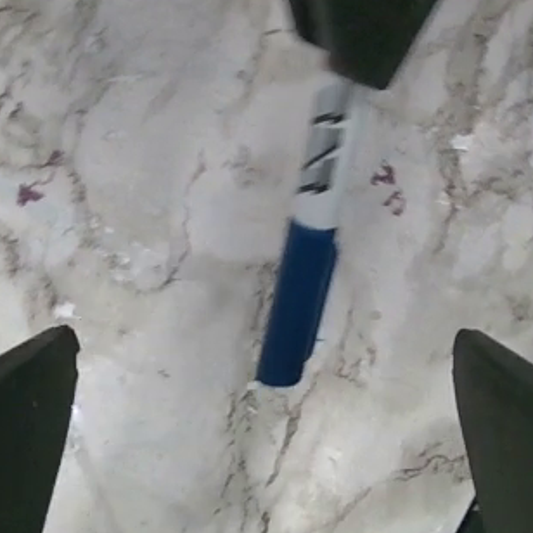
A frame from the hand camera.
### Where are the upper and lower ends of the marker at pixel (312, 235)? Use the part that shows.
(342, 80) and (282, 388)

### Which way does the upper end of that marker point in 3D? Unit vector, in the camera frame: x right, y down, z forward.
[0.14, -0.87, -0.47]

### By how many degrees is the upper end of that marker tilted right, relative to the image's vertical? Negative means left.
11

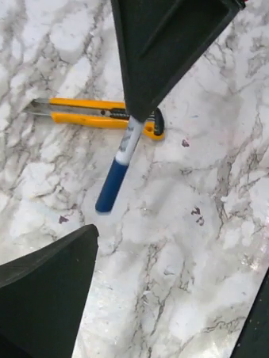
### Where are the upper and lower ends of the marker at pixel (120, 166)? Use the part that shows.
(138, 119) and (101, 213)

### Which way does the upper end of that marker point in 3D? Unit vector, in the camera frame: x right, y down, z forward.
[0.35, -0.84, -0.41]

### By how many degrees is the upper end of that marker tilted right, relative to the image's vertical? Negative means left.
22

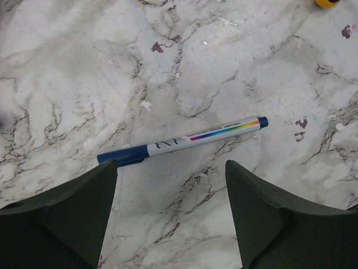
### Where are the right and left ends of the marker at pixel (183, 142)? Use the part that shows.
(267, 120) and (98, 164)

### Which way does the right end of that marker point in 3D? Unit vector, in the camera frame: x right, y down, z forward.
[0.97, -0.25, 0.01]

